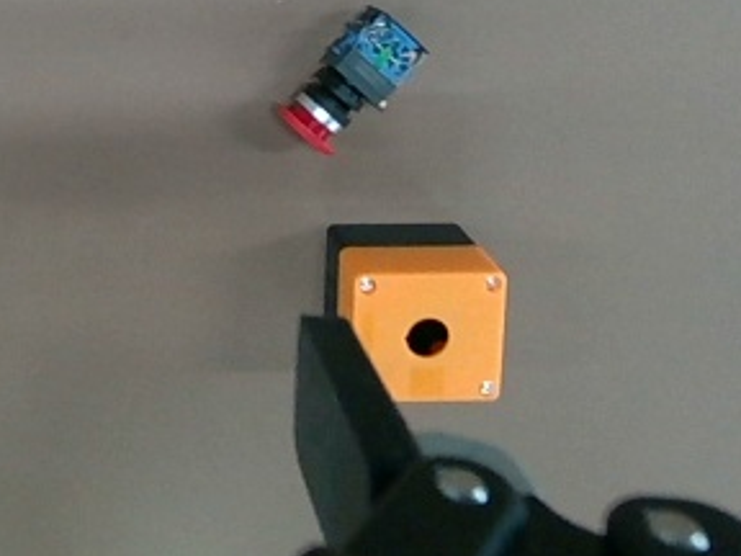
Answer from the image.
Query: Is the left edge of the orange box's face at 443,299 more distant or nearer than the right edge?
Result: Nearer
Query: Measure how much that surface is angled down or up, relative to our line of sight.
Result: 29 deg down
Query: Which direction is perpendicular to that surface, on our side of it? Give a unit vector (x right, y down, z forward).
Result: [0.23, 0.45, -0.86]
